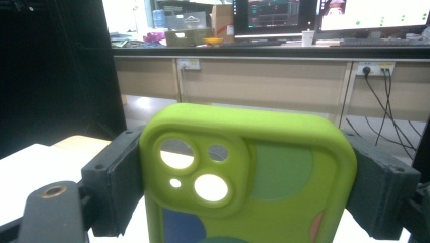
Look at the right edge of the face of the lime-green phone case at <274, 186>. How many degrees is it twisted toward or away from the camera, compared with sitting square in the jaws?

7° toward the camera

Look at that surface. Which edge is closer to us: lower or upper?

the upper edge

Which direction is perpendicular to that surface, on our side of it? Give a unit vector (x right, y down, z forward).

(-0.12, 0.29, -0.95)

